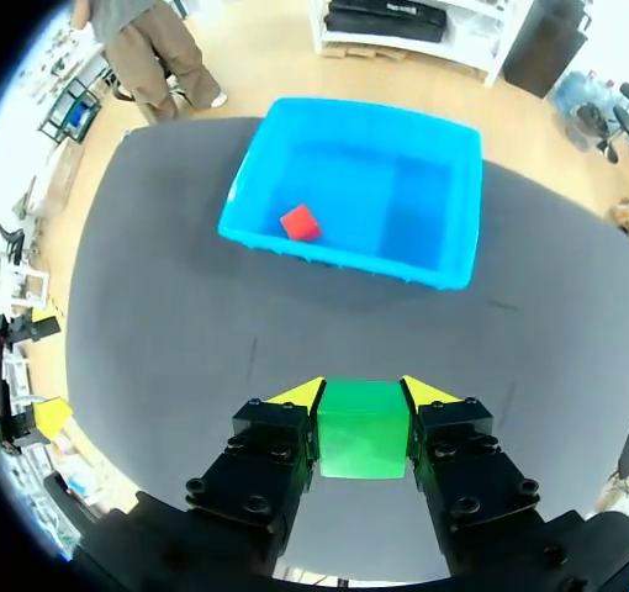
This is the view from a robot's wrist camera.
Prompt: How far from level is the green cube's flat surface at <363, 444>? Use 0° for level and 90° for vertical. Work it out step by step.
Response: Normal (right, down, forward): x=-0.19, y=0.02, z=-0.98
Up: x=-0.19, y=-0.08, z=-0.98
Result: 5 deg

